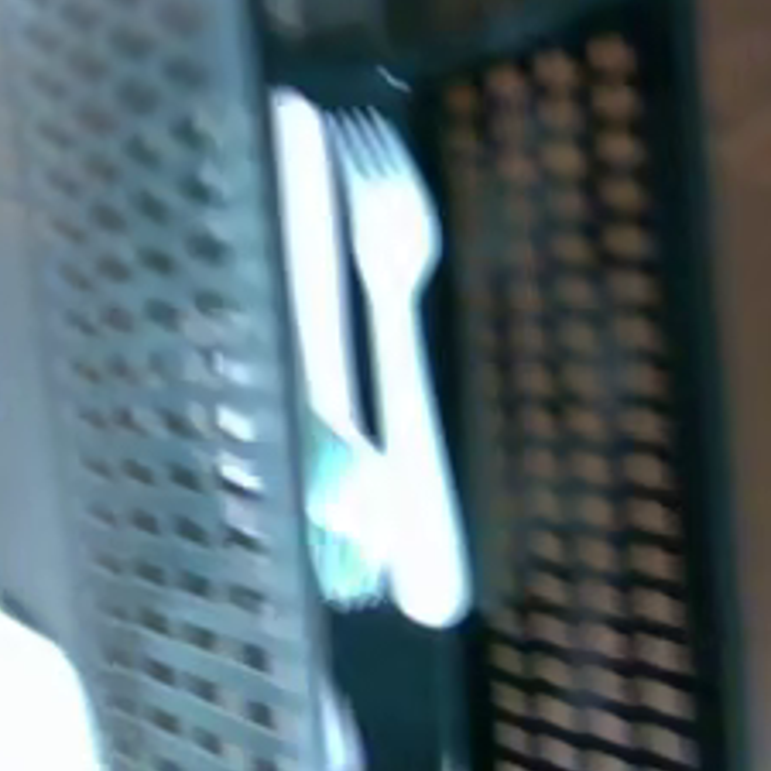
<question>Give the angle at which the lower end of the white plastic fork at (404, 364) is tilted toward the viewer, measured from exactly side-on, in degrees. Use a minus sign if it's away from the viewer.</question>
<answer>-8</answer>
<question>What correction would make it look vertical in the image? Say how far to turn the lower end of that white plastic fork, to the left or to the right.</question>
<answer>turn it 7 degrees left</answer>
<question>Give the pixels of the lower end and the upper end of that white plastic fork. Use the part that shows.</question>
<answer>(436, 625) and (372, 106)</answer>
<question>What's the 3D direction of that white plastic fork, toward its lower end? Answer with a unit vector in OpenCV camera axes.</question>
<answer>(0.11, 0.98, 0.14)</answer>
